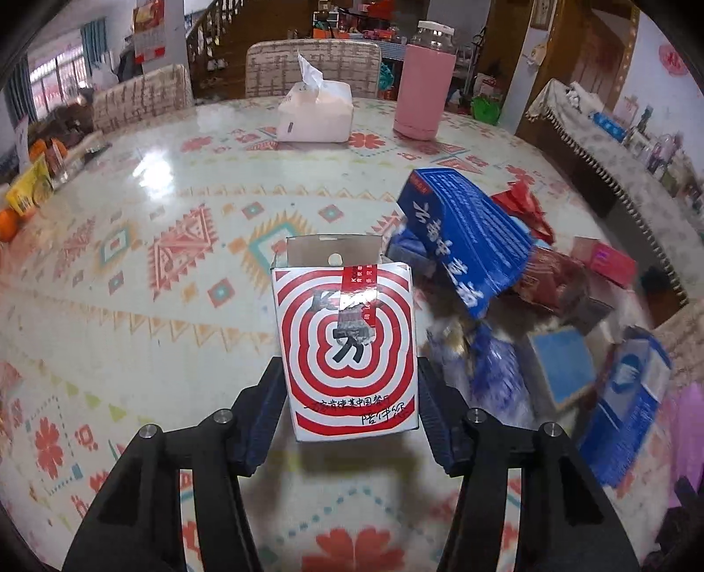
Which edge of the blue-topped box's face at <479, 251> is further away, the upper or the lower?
Upper
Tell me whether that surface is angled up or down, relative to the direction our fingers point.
Up
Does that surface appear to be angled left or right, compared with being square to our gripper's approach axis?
Left
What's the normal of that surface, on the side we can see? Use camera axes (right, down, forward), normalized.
x=-0.16, y=-0.24, z=-0.96
